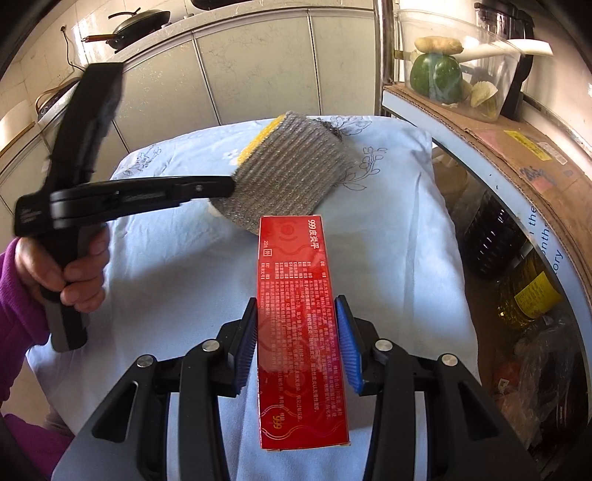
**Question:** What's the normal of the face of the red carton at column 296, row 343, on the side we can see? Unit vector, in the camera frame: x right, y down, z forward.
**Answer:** x=-0.02, y=-0.60, z=-0.80

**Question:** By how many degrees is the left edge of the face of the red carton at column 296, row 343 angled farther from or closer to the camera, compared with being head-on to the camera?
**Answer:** 1° farther from the camera.

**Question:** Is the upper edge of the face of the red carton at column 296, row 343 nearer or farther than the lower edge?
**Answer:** Farther.

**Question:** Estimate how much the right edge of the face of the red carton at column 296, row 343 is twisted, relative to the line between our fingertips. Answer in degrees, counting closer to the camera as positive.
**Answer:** 1

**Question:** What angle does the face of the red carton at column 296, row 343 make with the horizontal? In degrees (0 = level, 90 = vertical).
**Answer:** 7°.

